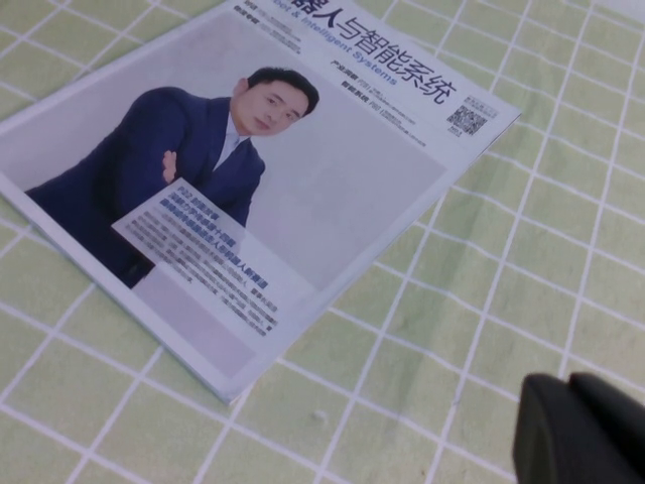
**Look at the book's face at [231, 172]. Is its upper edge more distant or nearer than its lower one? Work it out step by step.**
Normal (right, down, forward): x=0.16, y=-0.52, z=-0.84
Result: more distant

